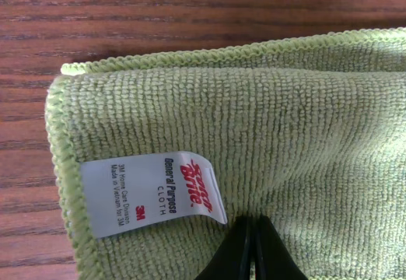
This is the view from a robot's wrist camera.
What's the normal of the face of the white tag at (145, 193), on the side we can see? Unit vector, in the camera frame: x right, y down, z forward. x=-0.02, y=0.02, z=-1.00
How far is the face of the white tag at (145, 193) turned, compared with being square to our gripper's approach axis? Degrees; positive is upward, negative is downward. 25
